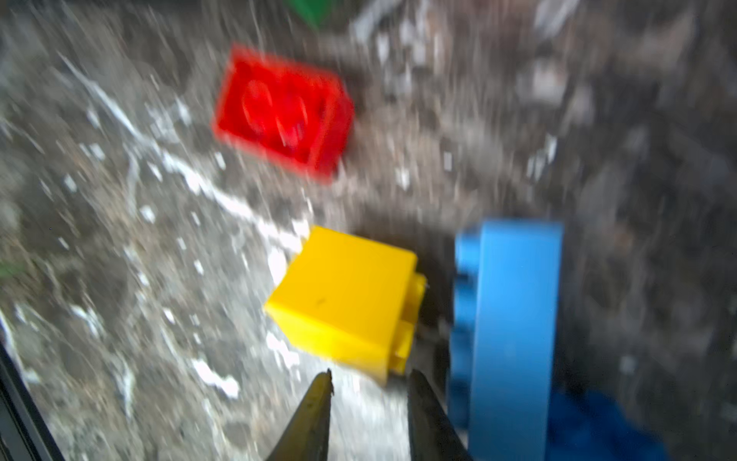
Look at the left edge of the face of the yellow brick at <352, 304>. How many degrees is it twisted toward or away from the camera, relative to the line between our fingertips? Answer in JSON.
{"direction": "away", "degrees": 4}
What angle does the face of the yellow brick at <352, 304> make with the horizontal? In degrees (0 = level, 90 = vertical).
39°
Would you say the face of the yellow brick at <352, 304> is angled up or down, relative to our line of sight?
Up
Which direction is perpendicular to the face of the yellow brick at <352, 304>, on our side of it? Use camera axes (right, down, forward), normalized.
(-0.05, -0.61, -0.79)
